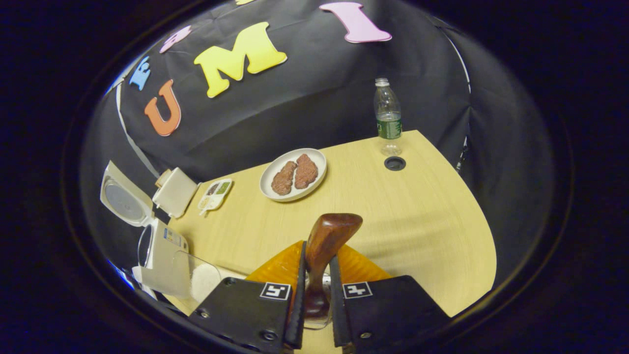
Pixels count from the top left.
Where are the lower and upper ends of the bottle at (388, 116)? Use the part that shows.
(390, 155) and (381, 77)

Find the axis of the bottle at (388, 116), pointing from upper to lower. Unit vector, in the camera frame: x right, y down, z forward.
(0.24, 0.81, 0.53)

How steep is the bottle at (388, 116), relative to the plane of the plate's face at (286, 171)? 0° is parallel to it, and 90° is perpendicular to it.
75°

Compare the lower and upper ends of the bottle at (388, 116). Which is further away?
lower

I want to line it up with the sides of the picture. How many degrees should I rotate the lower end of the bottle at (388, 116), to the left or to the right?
turn it 7° left

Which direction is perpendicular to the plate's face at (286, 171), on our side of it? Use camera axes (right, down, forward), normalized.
(-0.38, -0.64, -0.67)

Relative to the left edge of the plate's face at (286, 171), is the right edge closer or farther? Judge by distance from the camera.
closer

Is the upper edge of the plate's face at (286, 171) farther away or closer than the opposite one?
farther away

